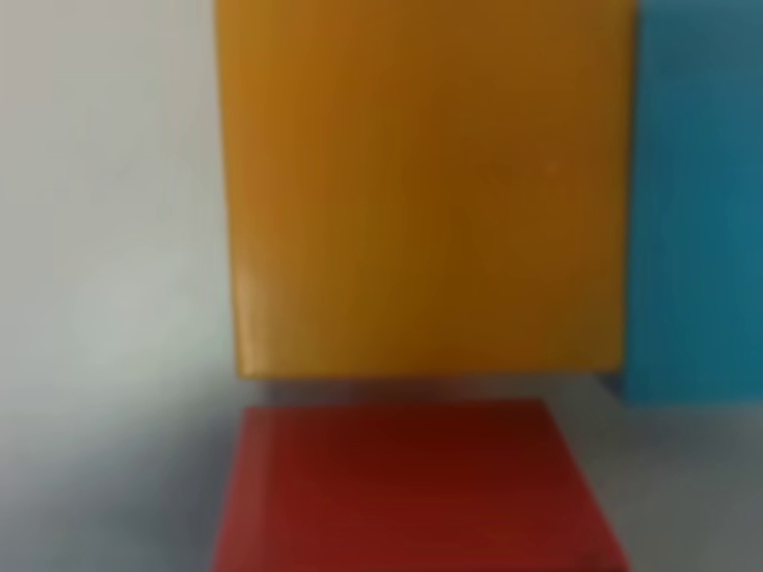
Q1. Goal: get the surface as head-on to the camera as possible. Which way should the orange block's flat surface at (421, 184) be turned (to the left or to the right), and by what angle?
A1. Turn it 4° to the left.

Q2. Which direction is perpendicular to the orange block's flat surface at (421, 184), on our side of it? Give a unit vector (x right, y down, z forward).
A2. (0.03, 0.06, -1.00)

